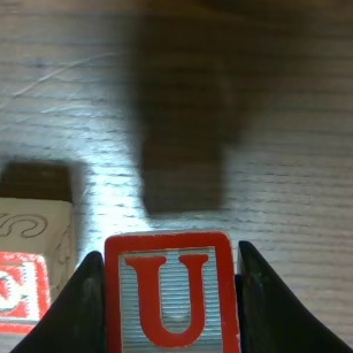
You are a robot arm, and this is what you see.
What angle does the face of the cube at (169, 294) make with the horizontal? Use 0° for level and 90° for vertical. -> 34°
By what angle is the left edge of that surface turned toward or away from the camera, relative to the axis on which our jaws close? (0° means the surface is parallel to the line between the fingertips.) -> away by 1°
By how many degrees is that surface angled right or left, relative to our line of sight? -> 0°
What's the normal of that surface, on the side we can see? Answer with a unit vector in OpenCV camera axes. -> [0.02, -0.18, -0.98]
